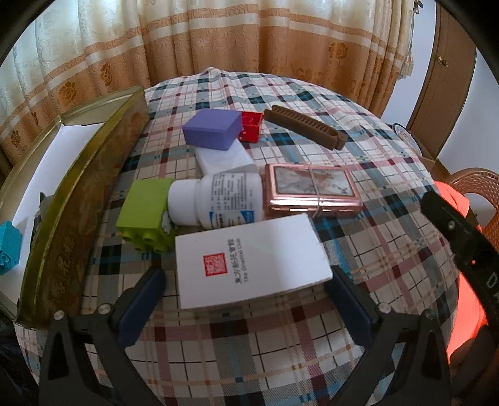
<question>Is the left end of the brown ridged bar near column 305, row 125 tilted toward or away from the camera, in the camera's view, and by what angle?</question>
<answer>18° away</answer>
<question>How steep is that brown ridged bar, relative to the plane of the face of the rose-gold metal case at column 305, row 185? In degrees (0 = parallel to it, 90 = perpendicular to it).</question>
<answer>1°</answer>
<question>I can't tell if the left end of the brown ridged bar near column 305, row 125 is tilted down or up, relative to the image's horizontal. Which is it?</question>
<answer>up</answer>
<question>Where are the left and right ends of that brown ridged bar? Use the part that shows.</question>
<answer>column 265, row 109 and column 344, row 145</answer>
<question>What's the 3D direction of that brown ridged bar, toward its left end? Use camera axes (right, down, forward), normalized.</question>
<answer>[-0.78, -0.51, 0.37]</answer>
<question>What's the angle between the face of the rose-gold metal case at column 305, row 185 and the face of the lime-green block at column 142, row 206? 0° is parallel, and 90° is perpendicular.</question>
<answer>2°</answer>
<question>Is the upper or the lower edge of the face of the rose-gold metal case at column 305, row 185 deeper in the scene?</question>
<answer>upper</answer>
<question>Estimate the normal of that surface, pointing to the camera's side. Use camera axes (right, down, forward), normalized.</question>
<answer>[0.00, -0.61, -0.80]</answer>
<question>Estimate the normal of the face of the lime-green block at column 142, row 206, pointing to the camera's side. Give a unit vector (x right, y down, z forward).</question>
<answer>[0.02, -0.59, -0.81]</answer>
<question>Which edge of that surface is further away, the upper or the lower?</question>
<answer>upper</answer>
